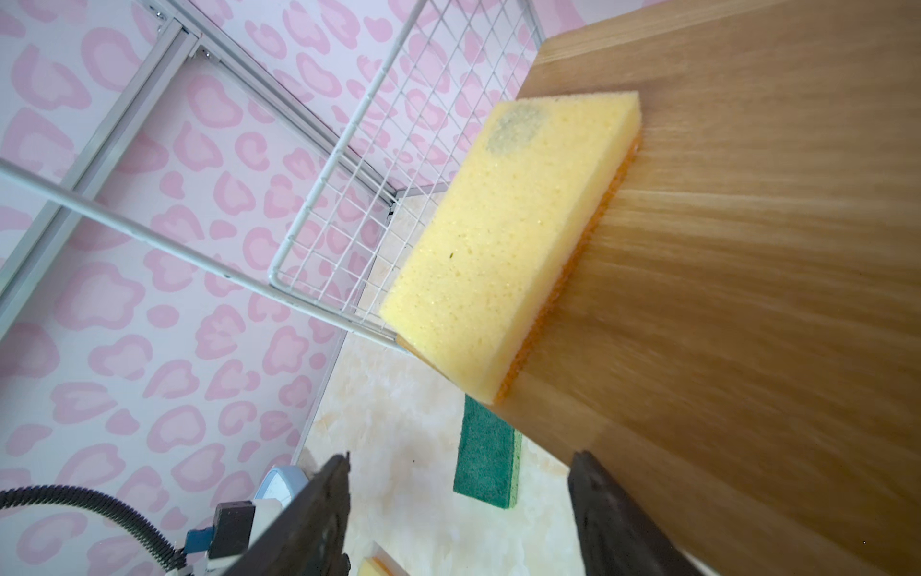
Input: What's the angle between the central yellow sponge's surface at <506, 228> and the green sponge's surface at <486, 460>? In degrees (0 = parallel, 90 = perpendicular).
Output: 3°.
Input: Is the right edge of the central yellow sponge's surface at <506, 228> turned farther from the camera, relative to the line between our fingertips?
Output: No.
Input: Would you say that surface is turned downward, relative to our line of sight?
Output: No.
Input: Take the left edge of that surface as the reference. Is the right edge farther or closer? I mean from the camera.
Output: Closer.
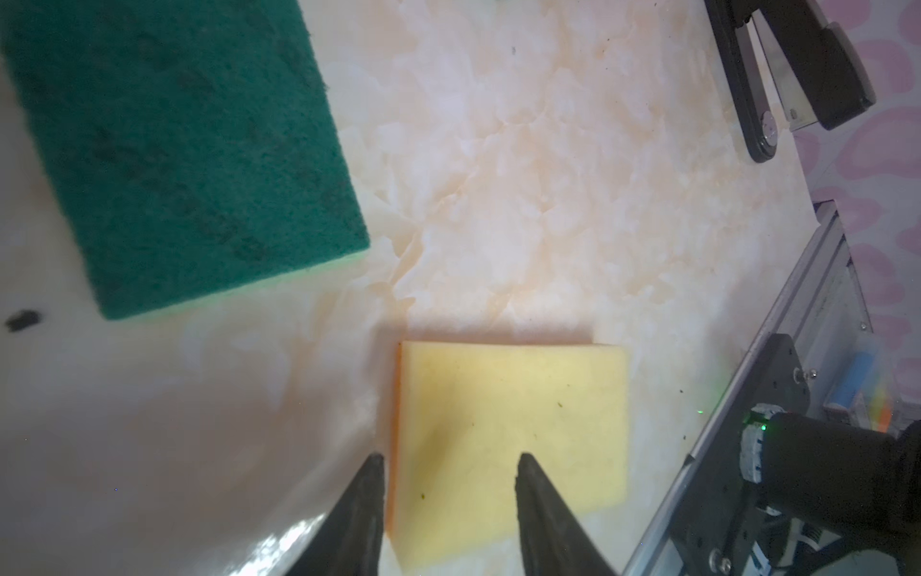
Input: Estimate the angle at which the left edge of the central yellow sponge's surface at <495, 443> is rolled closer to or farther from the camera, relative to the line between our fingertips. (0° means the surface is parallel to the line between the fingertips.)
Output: Closer to the camera by 25°.
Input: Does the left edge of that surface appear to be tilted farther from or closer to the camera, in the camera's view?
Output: Closer to the camera.
